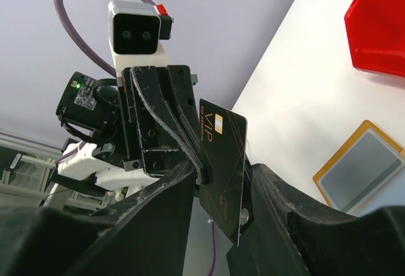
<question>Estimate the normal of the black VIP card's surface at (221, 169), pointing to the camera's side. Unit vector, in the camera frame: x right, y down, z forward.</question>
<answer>x=-0.87, y=0.15, z=-0.47</answer>
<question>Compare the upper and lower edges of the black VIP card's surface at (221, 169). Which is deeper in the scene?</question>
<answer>Lower.</answer>
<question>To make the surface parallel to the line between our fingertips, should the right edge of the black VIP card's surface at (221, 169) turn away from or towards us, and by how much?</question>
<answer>Turn it 56 degrees away from us.</answer>
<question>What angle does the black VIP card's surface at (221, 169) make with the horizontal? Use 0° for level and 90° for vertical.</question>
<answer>30 degrees.</answer>
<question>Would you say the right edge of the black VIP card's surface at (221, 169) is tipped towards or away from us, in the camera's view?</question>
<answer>Towards.</answer>
